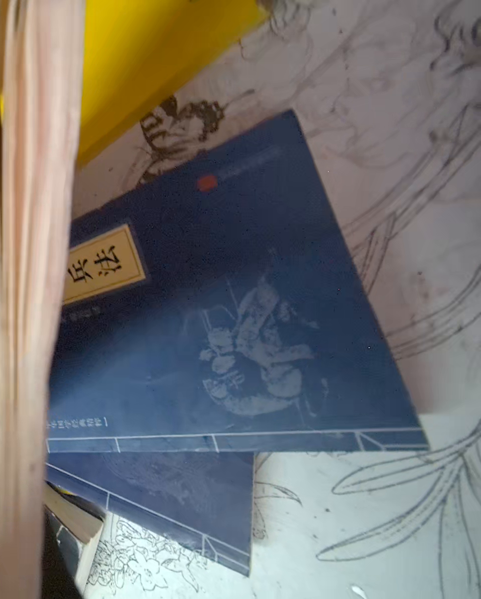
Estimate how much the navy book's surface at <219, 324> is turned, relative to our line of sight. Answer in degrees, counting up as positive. -6
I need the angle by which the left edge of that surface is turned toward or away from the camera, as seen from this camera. Away from the camera by 4°.
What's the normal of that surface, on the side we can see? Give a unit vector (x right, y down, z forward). x=-0.03, y=0.05, z=-1.00
